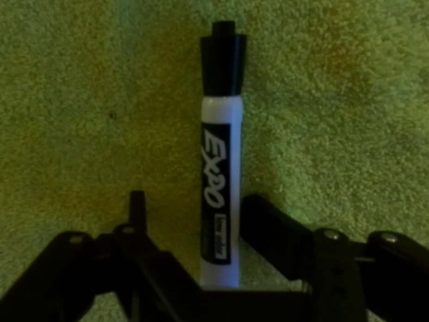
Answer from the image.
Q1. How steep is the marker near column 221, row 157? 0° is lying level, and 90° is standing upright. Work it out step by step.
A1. Ends: lower column 217, row 290; upper column 224, row 21
Axis, upper to lower (right, down, forward): x=-0.02, y=0.97, z=0.24
Up: x=0.05, y=0.29, z=-0.95
Result: 3°.

